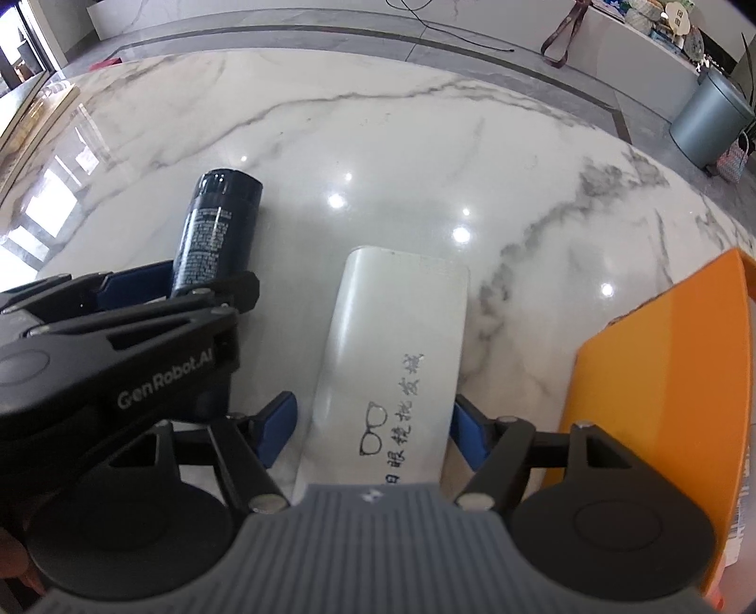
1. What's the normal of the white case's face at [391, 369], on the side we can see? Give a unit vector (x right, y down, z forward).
[0.00, -0.35, -0.94]
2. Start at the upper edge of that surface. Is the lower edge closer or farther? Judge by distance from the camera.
closer
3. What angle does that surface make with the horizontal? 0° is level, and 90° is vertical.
3 degrees
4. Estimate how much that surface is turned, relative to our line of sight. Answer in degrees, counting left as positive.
-2
